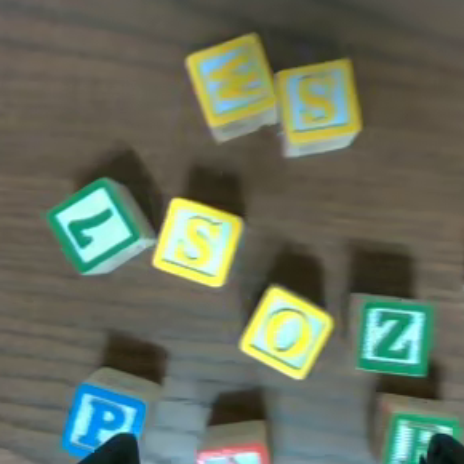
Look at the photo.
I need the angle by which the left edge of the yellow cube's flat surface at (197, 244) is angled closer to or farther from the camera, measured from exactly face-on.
7° farther

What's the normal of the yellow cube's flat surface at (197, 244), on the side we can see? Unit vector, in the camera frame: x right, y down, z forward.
x=-0.05, y=-0.04, z=-1.00

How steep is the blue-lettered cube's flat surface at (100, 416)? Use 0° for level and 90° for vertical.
1°

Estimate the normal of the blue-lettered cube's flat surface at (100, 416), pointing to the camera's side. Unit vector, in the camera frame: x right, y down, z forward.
x=-0.05, y=-0.05, z=-1.00

